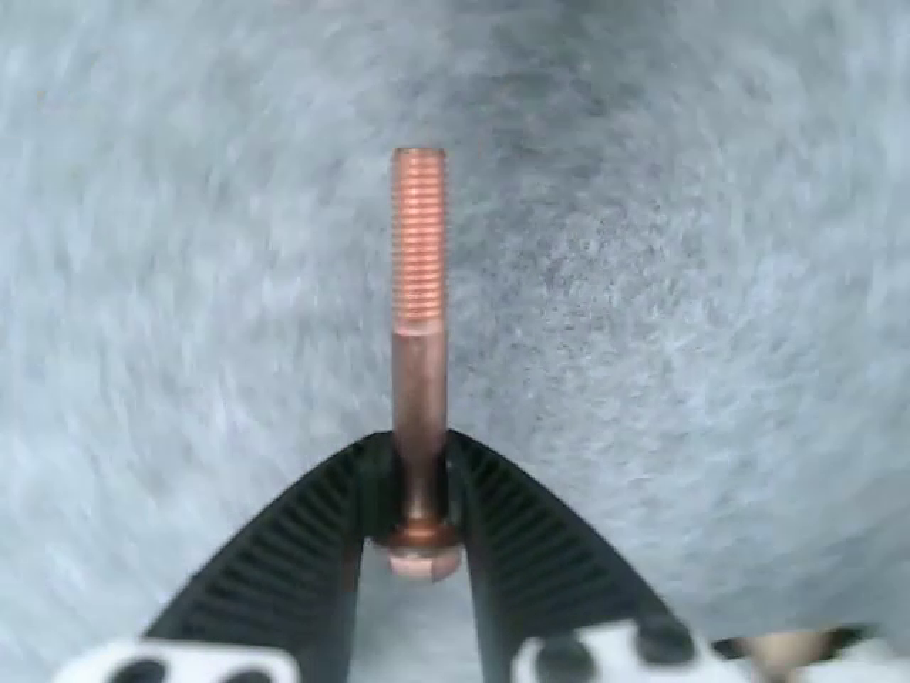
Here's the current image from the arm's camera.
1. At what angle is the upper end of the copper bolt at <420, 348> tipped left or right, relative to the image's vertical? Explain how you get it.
Ends: upper <418, 148>; lower <423, 550>
Result: 1 deg left
